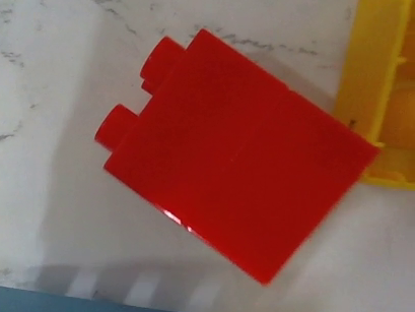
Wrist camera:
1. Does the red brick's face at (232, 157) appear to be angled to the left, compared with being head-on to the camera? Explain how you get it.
Normal (right, down, forward): x=0.14, y=0.00, z=-0.99
Result: no
